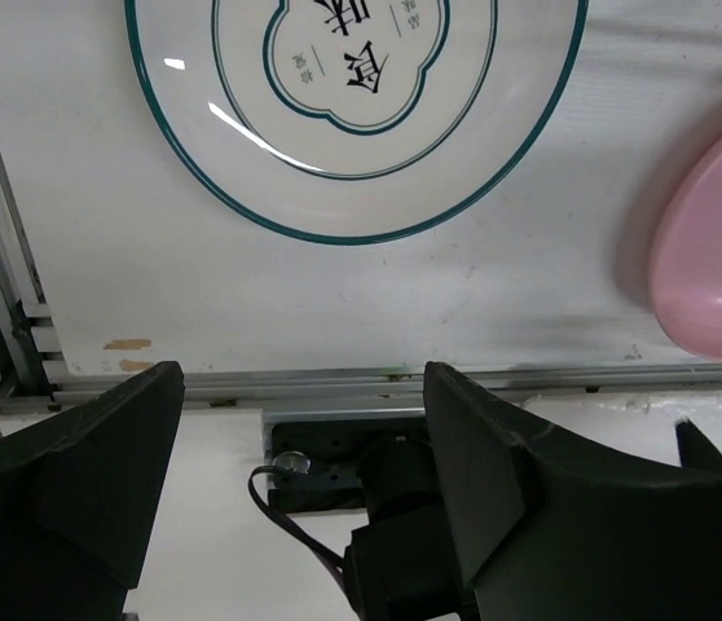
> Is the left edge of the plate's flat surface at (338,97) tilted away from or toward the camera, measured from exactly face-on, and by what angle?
6° toward
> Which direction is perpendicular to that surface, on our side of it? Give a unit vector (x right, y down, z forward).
(0.14, 0.49, -0.86)
